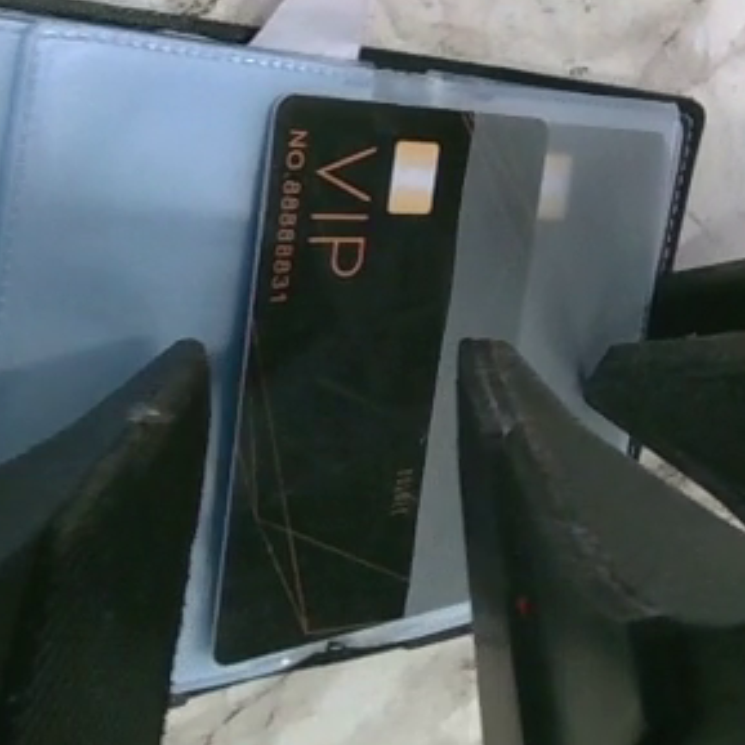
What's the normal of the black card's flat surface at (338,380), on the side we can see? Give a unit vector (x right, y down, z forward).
[0.60, 0.30, -0.74]
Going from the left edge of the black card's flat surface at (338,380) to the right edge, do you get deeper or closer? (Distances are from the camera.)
Deeper
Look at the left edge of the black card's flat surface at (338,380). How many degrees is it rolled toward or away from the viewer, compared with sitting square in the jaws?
37 degrees toward the viewer
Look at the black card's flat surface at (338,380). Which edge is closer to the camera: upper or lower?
The upper edge
